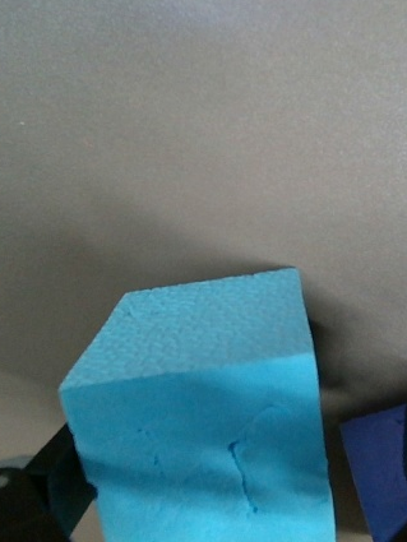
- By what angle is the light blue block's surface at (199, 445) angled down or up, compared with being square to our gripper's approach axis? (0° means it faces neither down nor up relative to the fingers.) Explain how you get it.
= Normal (right, down, forward): [-0.13, 0.32, -0.94]
Fingers: [0.17, -0.15, 0.97]
Result: 10 degrees down
